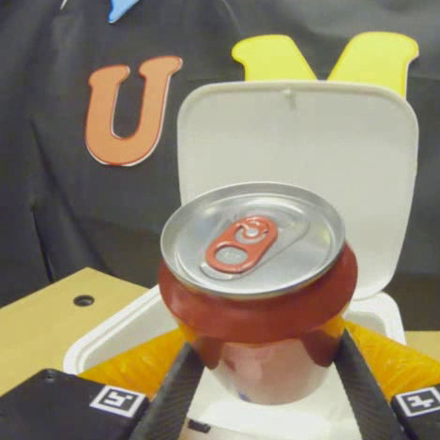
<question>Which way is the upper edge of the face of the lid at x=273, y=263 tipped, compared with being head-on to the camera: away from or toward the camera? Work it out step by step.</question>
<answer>Normal (right, down, forward): (-0.19, -0.68, -0.71)
Result: away</answer>
